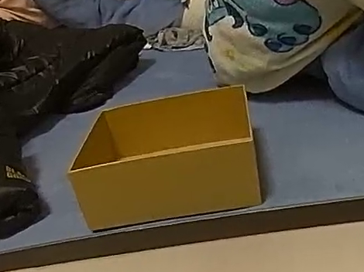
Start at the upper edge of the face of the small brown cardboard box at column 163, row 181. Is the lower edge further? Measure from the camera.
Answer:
yes
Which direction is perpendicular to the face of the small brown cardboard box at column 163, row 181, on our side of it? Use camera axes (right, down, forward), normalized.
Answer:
[-0.06, 0.40, -0.92]
